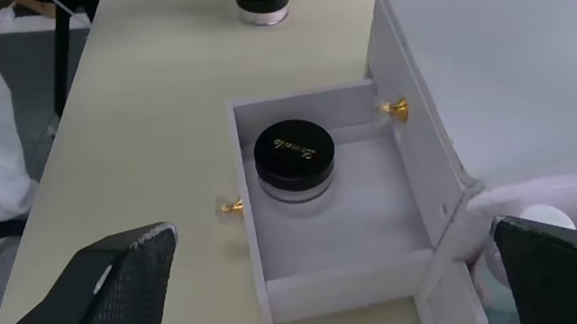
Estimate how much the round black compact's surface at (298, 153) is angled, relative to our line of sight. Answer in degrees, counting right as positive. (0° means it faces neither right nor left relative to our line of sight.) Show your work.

Normal (right, down, forward): x=-0.04, y=-0.57, z=-0.82
Result: -2

